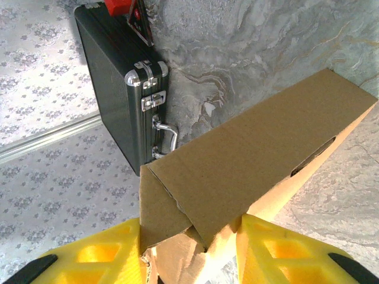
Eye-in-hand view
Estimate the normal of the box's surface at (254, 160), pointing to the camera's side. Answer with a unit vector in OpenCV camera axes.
x=0.07, y=-0.63, z=-0.77
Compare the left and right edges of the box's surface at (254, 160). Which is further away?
right
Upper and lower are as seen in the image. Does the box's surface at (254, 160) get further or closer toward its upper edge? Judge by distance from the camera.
further
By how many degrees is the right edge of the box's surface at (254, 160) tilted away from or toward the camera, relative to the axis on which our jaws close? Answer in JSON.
{"direction": "away", "degrees": 5}
